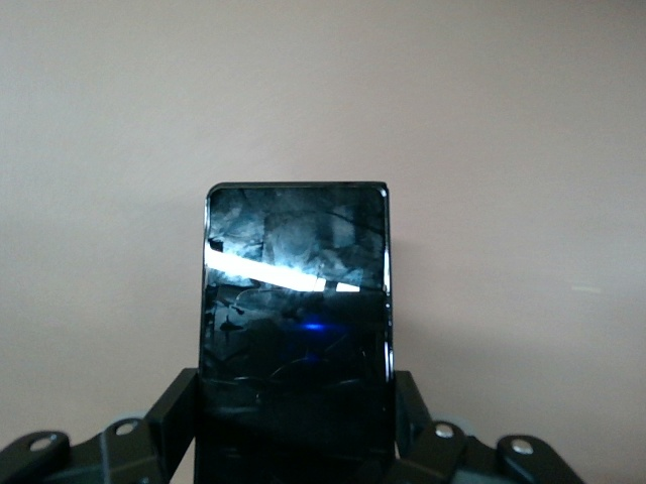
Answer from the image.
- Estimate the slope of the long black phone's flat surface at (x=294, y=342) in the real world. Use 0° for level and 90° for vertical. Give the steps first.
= Normal (right, down, forward): (-0.05, -0.16, -0.98)
Up: (0.01, -0.05, -1.00)
Result: 8°
